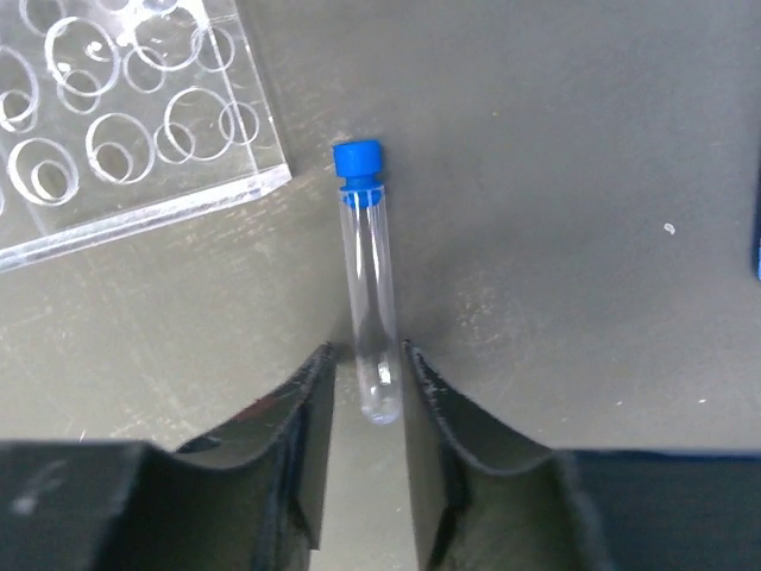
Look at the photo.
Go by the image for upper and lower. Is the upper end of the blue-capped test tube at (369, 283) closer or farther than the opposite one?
closer
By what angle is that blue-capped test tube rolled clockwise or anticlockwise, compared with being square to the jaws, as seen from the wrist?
anticlockwise by 5°
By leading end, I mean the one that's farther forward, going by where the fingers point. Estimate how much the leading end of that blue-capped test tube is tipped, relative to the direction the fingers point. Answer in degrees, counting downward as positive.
-61
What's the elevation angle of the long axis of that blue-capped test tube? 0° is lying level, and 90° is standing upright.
1°
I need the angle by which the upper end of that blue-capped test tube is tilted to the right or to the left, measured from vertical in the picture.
left by 5°
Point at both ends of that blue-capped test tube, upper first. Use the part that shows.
(358, 141) and (381, 423)
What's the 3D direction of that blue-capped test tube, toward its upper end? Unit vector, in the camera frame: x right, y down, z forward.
x=-0.07, y=-0.93, z=-0.35
